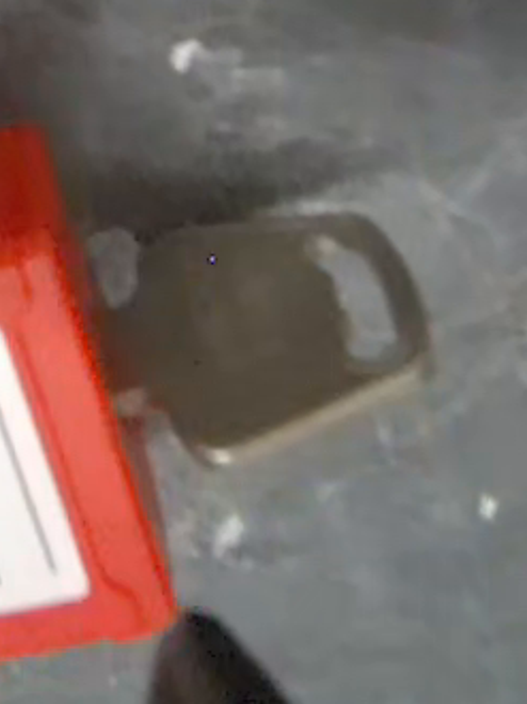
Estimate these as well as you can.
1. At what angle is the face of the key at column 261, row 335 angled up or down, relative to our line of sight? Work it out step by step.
Normal (right, down, forward): [0.19, 0.57, -0.80]
Result: Down by 35 degrees
